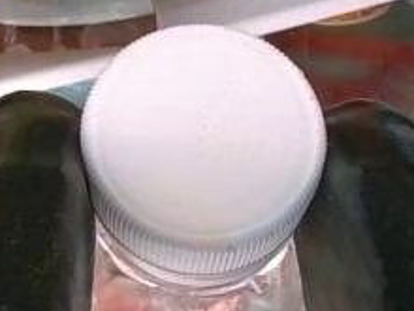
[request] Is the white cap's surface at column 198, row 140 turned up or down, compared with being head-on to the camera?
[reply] Up
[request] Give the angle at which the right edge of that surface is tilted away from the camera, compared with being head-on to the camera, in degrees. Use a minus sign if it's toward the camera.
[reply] 4
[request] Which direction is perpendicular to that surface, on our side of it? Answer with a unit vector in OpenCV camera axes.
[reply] [0.07, -0.36, -0.93]
